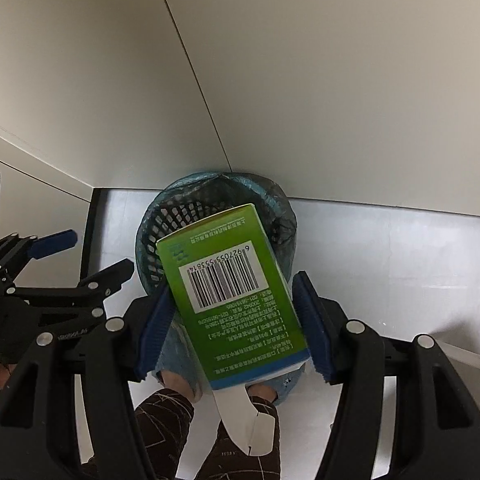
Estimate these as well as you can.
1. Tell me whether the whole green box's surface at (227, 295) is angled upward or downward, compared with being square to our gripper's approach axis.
Upward.
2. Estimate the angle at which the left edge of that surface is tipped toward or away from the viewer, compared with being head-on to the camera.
5 deg away from the viewer.
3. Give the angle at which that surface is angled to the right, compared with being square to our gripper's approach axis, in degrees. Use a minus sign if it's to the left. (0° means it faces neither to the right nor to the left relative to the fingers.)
-4
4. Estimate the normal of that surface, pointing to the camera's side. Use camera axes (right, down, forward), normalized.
(-0.05, -0.13, -0.99)
